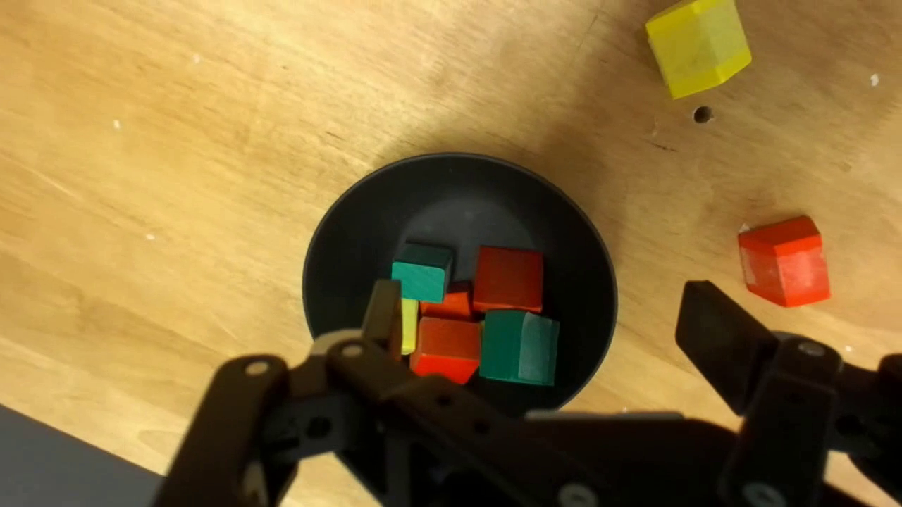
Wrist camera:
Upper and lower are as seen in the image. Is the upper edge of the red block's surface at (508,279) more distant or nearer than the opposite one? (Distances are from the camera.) more distant
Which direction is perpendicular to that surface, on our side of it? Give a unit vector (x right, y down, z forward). [-0.11, -0.57, -0.81]
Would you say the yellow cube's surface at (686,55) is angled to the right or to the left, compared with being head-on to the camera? left
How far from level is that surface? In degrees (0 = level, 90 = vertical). 39 deg
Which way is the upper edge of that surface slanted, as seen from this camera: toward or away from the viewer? toward
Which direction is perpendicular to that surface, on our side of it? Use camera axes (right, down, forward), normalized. [-0.65, 0.51, -0.56]
